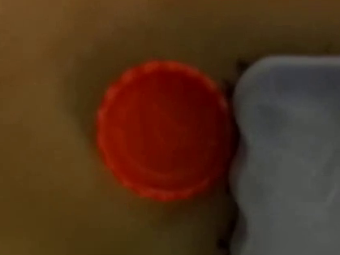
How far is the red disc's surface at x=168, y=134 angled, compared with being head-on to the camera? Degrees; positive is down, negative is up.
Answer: 16
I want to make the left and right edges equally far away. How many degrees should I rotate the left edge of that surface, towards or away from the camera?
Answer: Turn it 2° away from the camera
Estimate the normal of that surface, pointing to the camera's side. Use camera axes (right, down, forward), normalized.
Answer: (0.03, 0.26, -0.96)
